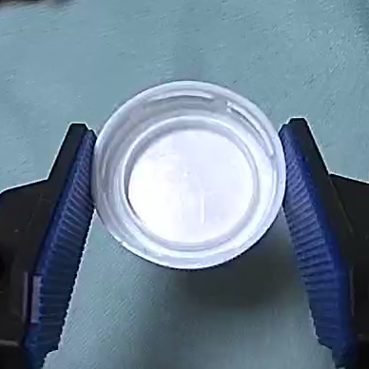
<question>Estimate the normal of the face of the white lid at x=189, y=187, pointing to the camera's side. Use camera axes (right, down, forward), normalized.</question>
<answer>[-0.01, -0.17, -0.98]</answer>
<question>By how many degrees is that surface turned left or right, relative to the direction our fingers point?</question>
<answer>left by 1°</answer>
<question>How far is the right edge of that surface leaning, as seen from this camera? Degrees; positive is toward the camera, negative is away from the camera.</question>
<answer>0</answer>
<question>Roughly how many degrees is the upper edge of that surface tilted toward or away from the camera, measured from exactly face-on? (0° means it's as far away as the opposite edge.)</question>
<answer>away from the camera by 10°</answer>
